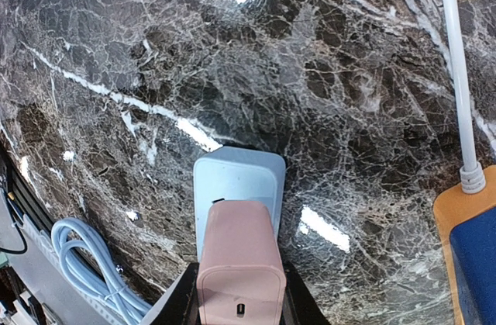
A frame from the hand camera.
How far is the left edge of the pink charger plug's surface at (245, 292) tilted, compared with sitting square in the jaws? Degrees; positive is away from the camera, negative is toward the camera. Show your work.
Normal (right, down, forward): (0.05, 0.26, -0.96)
Line between the fingertips: (1.00, -0.01, 0.02)
Result: -2

